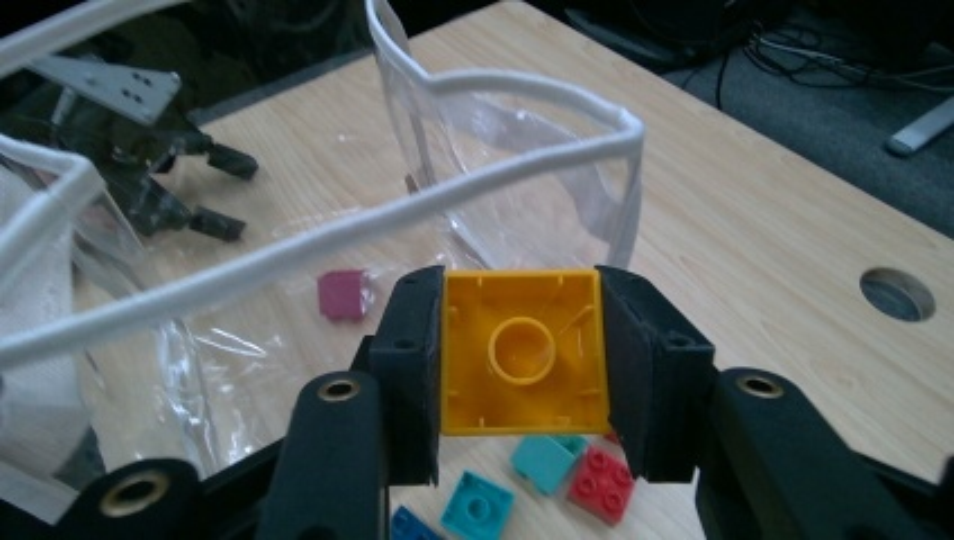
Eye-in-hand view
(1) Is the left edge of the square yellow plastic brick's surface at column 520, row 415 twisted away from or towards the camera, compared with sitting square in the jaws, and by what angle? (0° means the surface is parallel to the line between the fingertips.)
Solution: 1° away.
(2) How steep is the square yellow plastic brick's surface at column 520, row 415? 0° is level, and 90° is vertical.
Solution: 28°.
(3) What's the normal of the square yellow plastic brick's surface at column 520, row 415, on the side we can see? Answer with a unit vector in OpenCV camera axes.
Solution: (-0.01, -0.13, -0.99)
